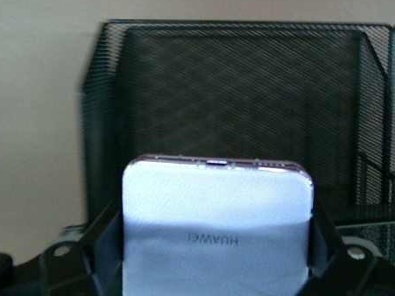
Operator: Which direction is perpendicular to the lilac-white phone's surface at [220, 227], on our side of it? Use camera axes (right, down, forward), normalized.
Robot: x=-0.18, y=0.25, z=-0.95
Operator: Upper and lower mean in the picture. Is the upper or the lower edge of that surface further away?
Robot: lower
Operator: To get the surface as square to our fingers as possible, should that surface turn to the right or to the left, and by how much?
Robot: turn it right by 3 degrees
